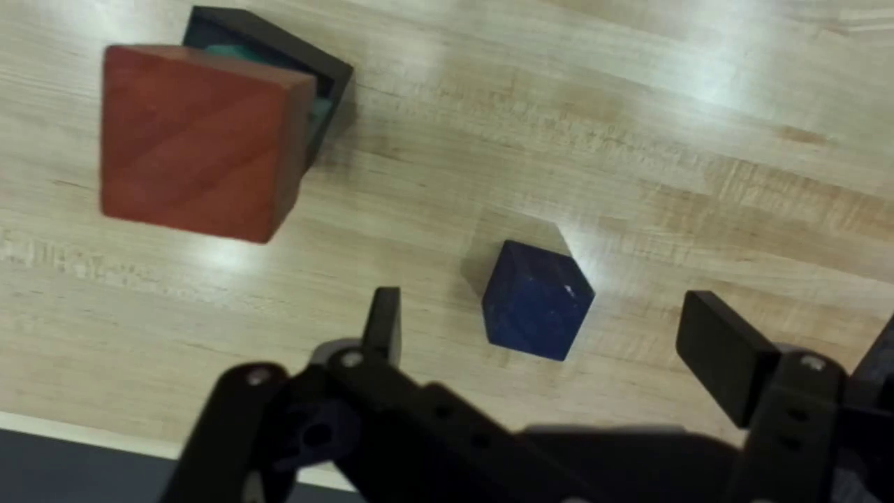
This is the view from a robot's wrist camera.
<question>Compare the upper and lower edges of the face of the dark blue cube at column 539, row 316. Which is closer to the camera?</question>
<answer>The upper edge.</answer>
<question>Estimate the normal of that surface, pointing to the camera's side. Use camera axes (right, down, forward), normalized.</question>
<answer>(0.02, 0.37, -0.93)</answer>
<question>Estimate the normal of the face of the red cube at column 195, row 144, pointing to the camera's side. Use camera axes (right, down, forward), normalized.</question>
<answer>(0.04, 0.36, -0.93)</answer>
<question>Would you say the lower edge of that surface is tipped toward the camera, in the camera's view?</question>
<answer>Nope.</answer>
